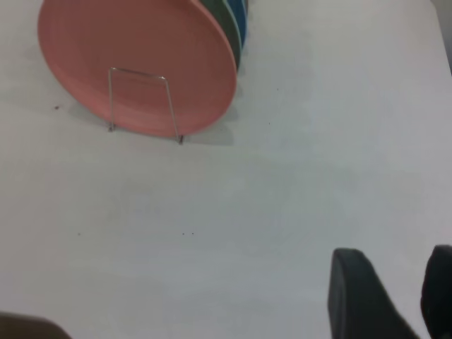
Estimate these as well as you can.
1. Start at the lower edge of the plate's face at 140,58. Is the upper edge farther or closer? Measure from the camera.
closer
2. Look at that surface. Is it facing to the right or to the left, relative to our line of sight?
left
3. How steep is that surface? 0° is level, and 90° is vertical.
88°
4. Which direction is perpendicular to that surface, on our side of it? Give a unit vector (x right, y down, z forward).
(-0.11, 0.82, -0.56)
